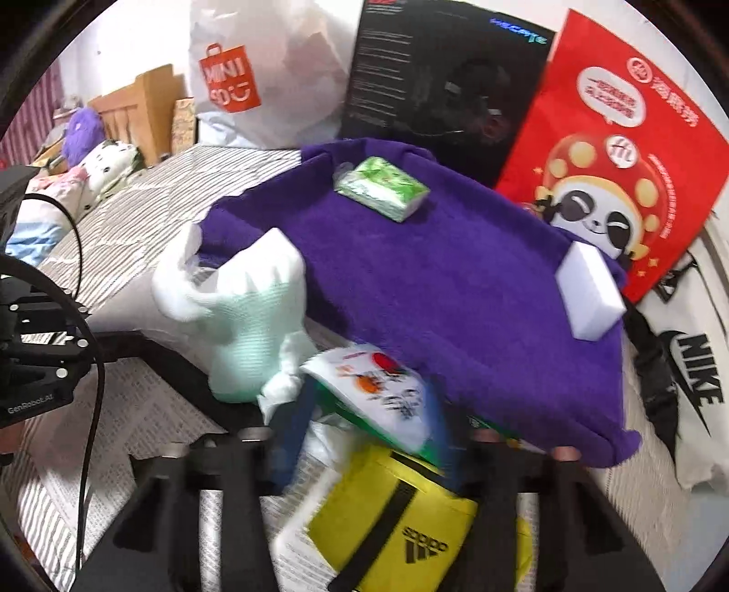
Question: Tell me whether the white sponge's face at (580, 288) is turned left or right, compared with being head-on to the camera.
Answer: Left.

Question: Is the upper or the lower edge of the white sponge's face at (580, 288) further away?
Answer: Upper.

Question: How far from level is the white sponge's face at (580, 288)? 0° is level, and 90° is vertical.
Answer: 84°.

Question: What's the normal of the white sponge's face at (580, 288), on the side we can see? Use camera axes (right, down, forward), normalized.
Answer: (-0.99, -0.14, 0.09)

